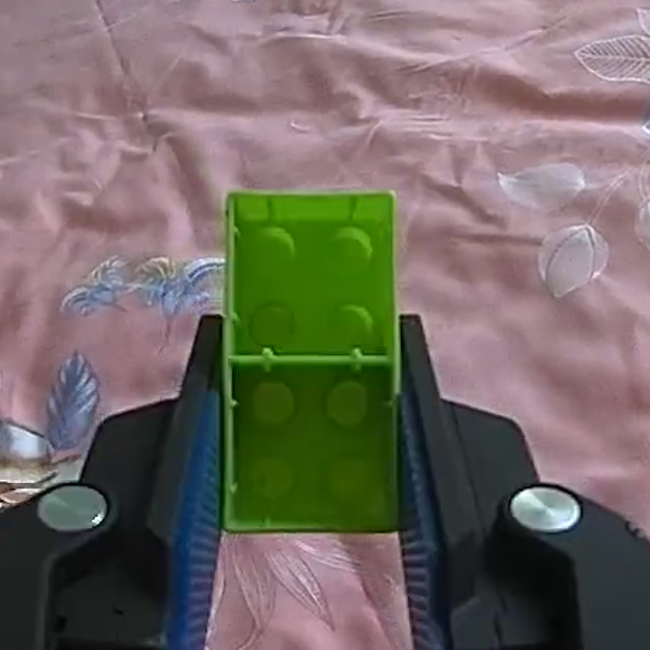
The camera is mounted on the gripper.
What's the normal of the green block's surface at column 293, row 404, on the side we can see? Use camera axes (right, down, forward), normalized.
x=0.04, y=-0.07, z=-1.00
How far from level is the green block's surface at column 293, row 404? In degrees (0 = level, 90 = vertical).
37 degrees
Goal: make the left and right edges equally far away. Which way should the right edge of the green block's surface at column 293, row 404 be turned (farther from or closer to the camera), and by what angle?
0 degrees
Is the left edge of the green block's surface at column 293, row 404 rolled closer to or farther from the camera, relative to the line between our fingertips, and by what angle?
closer to the camera by 1 degree
